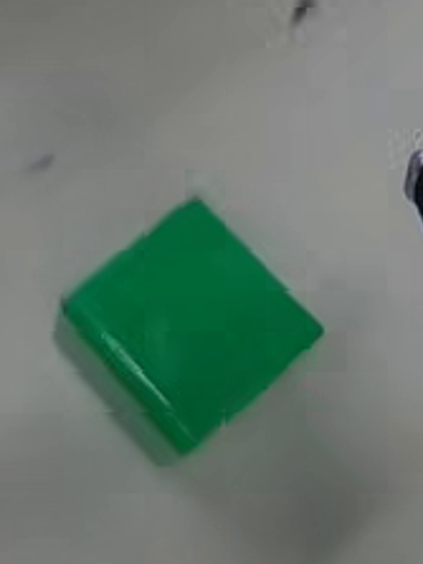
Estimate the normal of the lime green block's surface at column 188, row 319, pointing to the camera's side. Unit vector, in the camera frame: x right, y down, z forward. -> (0.07, -0.39, -0.92)
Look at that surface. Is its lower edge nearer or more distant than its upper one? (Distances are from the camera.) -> Nearer.
